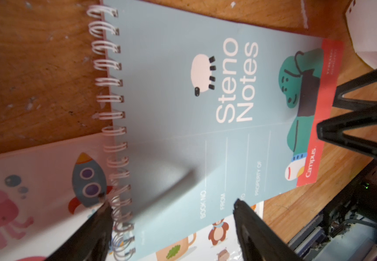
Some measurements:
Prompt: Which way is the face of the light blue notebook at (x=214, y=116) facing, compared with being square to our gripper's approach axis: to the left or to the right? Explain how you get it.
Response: Normal (right, down, forward): x=0.47, y=0.20, z=-0.86
Fingers: x=-0.12, y=-0.47, z=0.87
Result: right

